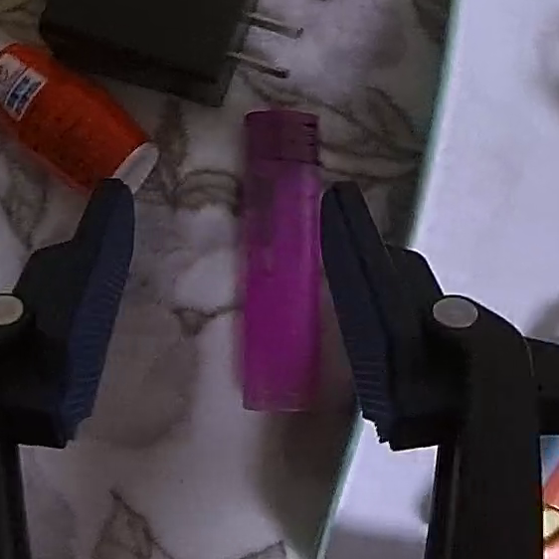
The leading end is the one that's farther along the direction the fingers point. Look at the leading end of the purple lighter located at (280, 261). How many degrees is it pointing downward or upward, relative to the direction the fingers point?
Up by 53 degrees
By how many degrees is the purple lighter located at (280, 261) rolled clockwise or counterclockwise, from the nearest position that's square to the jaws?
CW by 2 degrees
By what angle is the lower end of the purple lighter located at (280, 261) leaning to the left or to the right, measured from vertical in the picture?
Left by 1 degree
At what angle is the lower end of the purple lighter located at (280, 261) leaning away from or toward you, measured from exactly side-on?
Toward by 1 degree
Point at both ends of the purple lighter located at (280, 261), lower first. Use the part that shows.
(277, 413) and (281, 108)
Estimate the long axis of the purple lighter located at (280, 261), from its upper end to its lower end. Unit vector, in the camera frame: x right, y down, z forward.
[-0.01, 1.00, 0.01]
